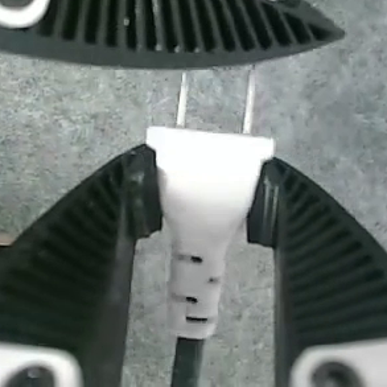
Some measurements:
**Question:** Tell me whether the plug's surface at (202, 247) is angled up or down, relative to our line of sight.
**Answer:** Down.

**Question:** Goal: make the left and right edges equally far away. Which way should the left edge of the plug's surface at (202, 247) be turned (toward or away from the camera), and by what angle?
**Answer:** Turn it 9° toward the camera.

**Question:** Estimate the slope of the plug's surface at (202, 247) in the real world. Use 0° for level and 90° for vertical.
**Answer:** 12°.

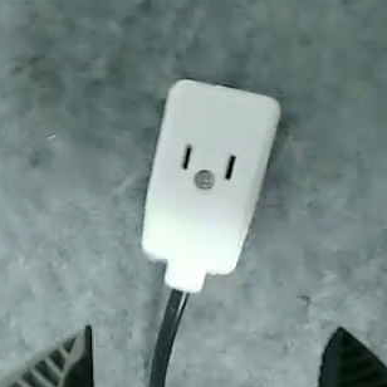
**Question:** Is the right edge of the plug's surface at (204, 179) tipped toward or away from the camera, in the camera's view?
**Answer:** Toward.

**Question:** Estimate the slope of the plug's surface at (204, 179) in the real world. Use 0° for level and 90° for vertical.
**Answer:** 4°.

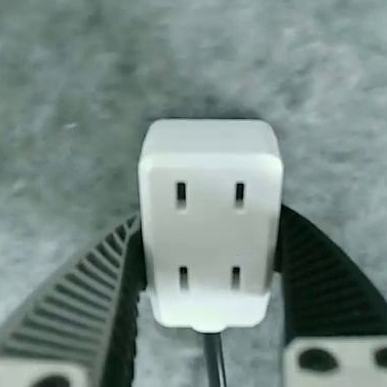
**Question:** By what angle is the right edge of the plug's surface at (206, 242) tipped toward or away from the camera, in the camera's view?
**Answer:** 1° away.

